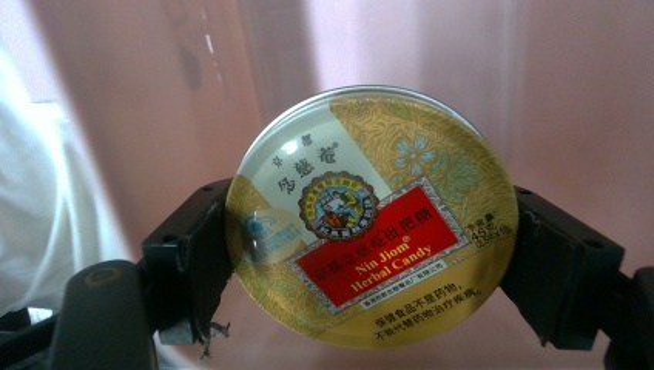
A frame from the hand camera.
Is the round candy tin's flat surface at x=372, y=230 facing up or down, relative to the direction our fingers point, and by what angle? 2° down
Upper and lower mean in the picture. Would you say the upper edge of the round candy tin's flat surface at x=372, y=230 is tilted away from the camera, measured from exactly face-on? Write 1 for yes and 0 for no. 0
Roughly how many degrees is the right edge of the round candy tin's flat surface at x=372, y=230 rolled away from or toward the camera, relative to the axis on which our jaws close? 4° toward the camera
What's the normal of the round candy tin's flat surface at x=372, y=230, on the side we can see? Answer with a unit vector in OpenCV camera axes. [-0.06, 0.34, -0.94]
